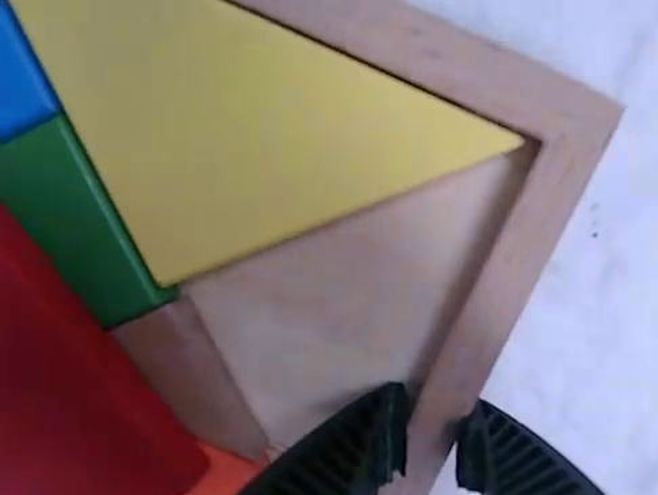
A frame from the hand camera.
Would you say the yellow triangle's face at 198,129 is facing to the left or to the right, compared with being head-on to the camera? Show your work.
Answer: Normal (right, down, forward): (-0.23, 0.24, -0.94)
Result: to the left
